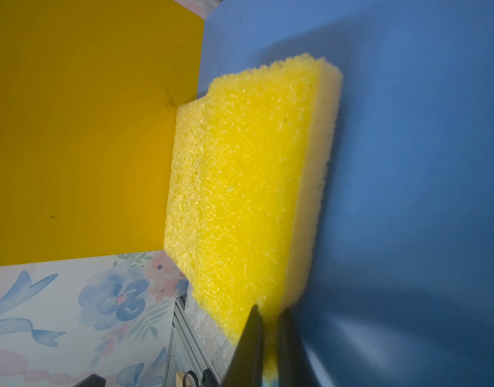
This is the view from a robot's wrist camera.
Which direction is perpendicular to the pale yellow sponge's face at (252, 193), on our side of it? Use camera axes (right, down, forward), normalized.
[-0.81, -0.03, -0.59]
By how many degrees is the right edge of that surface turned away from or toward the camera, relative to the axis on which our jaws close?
toward the camera by 49°
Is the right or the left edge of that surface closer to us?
the right edge
